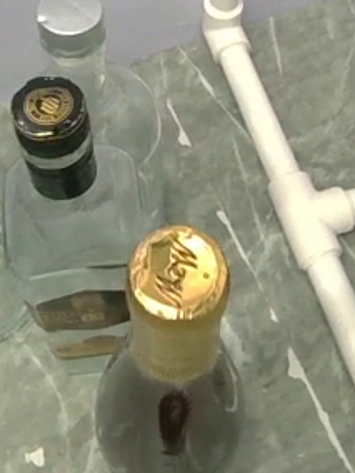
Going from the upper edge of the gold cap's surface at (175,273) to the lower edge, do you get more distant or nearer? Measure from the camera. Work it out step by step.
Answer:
Normal (right, down, forward): [-0.07, -0.37, -0.93]
Result: Nearer
